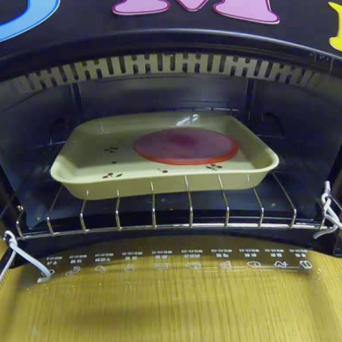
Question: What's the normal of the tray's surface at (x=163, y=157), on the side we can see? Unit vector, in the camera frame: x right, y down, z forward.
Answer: [0.00, -0.83, -0.56]

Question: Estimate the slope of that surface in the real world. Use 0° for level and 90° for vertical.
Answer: 4°

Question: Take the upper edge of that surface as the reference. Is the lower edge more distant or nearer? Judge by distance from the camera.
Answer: Nearer

